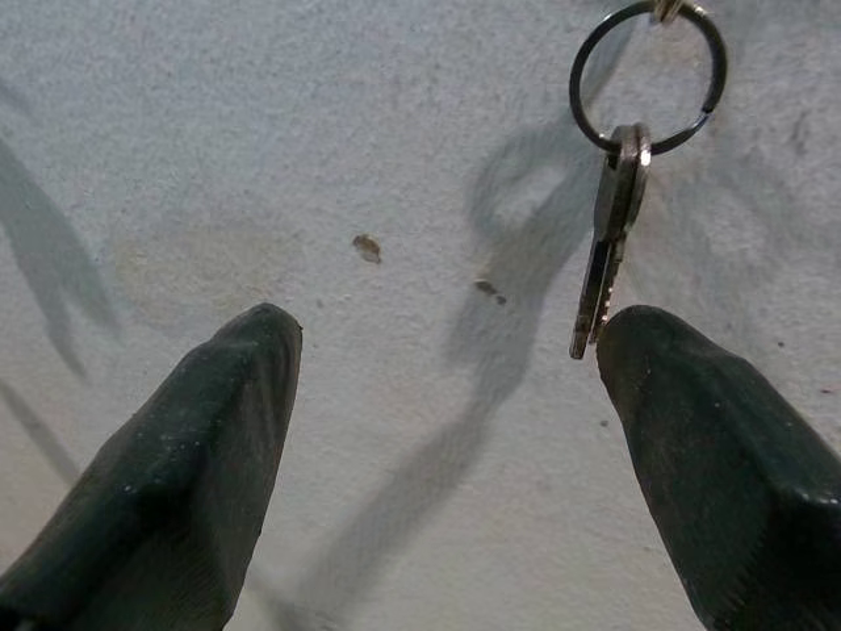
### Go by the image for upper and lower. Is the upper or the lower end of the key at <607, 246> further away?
Lower

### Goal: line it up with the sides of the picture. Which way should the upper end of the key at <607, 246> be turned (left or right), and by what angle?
Turn it left by 14°

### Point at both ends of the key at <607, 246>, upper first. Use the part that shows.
<637, 123> and <579, 359>

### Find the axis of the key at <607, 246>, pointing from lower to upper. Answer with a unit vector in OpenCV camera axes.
(0.01, -0.80, -0.60)

